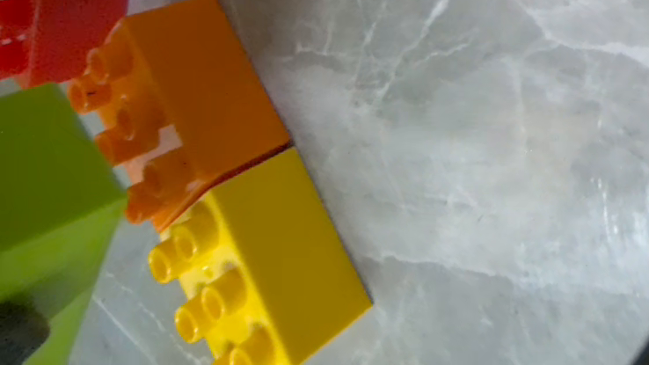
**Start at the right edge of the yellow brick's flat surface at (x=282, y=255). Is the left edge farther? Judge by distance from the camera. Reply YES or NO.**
NO

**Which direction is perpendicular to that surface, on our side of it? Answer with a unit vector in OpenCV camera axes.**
[0.37, -0.27, -0.89]

